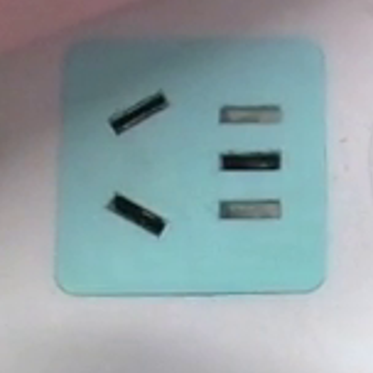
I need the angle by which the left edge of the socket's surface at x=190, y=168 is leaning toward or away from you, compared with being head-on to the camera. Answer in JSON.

{"direction": "away", "degrees": 7}

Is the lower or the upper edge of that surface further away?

upper

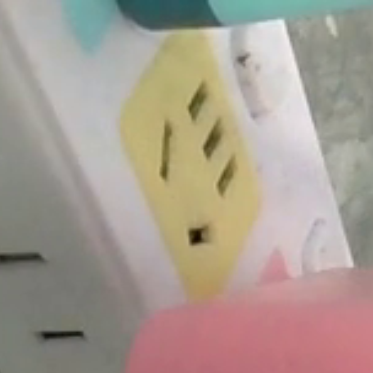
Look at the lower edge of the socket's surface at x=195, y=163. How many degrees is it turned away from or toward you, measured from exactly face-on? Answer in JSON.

{"direction": "none", "degrees": 0}

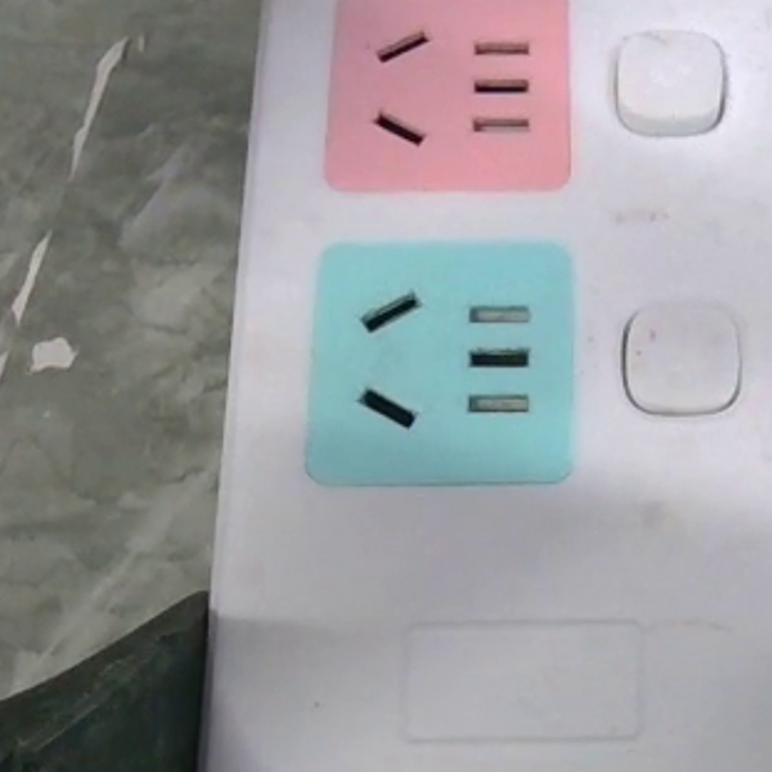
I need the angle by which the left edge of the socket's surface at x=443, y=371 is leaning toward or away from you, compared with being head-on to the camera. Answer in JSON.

{"direction": "away", "degrees": 8}

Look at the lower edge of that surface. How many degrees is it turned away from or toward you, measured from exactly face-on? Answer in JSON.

{"direction": "toward", "degrees": 25}

